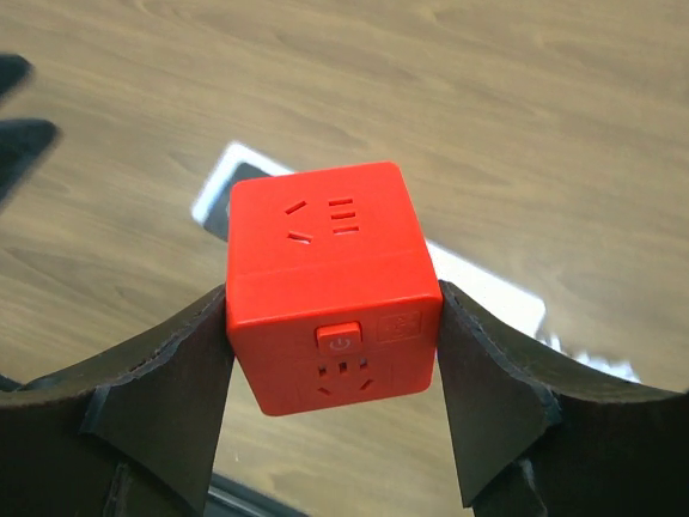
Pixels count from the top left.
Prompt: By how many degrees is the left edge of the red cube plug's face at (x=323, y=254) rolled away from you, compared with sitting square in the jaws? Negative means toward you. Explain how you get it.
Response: Normal (right, down, forward): [-0.09, -0.64, -0.77]
Line between the fingertips: [1.00, -0.01, -0.03]
Result: 3

